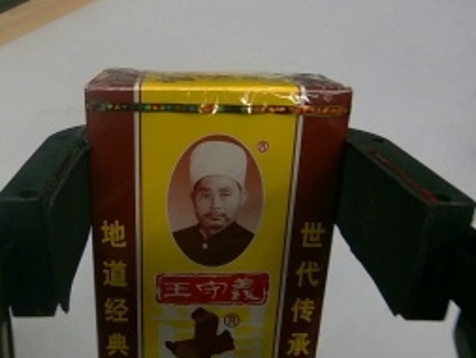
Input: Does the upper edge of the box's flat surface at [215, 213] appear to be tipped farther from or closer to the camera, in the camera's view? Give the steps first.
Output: Normal (right, down, forward): [0.15, 0.35, -0.92]
Result: closer
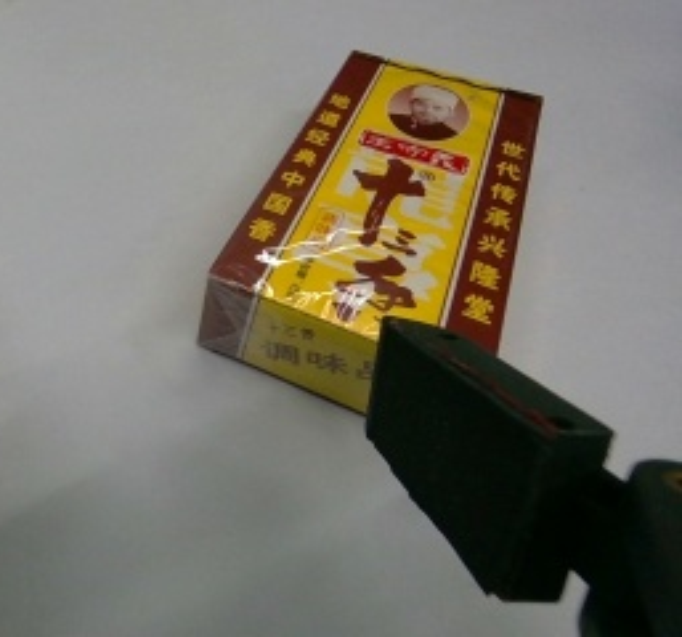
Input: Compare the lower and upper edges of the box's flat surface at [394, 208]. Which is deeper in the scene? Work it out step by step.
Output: Normal (right, down, forward): [0.28, -0.63, -0.73]
Result: upper
